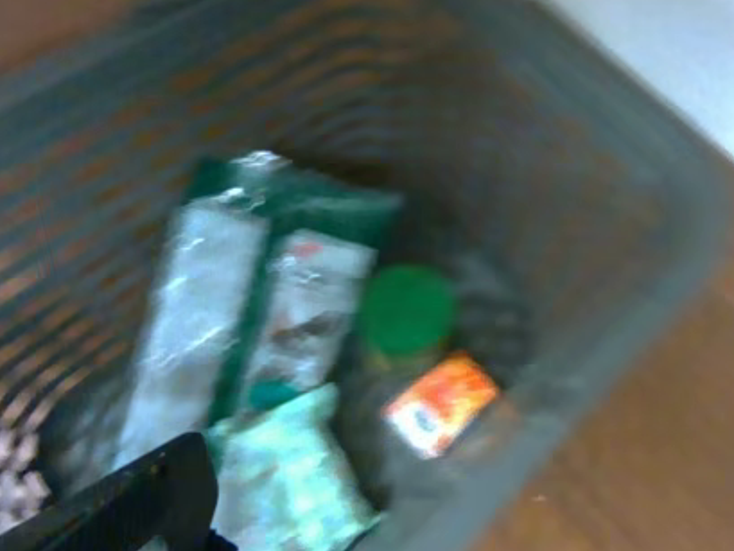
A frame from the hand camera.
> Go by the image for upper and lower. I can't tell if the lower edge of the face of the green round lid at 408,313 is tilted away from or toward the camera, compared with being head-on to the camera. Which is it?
toward
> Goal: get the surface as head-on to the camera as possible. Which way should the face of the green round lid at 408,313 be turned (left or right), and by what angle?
turn it 4° right
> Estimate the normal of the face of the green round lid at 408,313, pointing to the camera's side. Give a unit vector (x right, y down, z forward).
(-0.12, -0.36, -0.92)
